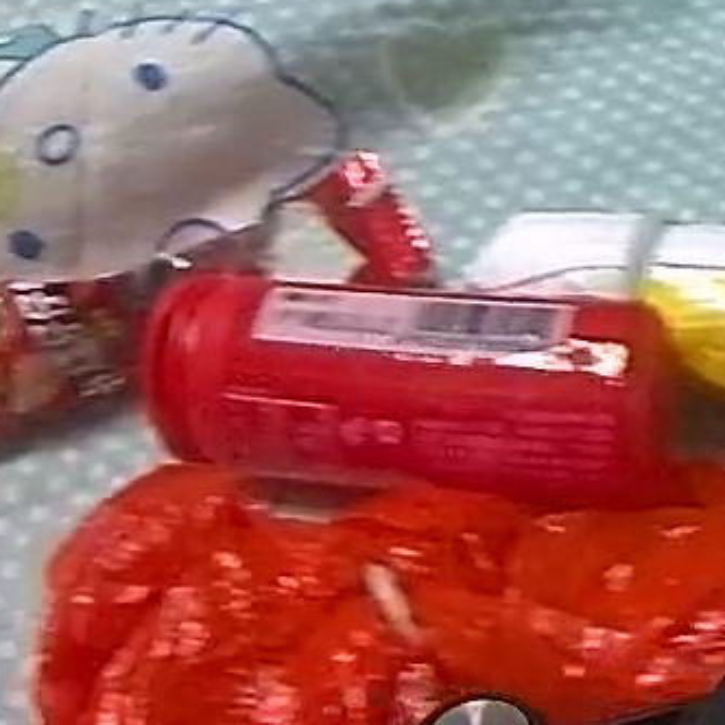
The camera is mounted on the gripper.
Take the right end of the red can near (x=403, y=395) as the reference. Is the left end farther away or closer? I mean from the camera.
Farther away.
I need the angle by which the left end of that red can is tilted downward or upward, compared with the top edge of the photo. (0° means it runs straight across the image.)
4° up.
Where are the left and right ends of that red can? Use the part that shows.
(x=140, y=369) and (x=671, y=410)
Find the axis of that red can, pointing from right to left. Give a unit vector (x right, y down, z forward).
x=-0.90, y=-0.04, z=0.43
